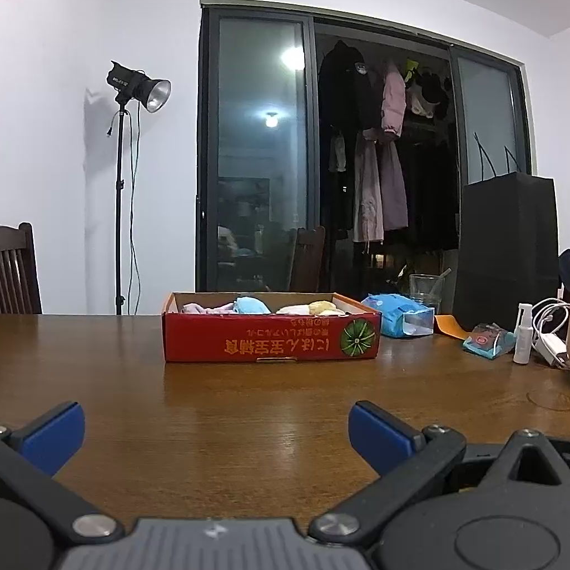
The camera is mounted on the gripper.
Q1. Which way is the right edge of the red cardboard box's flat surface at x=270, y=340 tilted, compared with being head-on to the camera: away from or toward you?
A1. Away from me

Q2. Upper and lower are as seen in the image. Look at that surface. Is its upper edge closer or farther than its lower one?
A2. Closer

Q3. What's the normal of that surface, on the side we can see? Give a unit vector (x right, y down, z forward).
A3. [0.21, 0.17, -0.96]

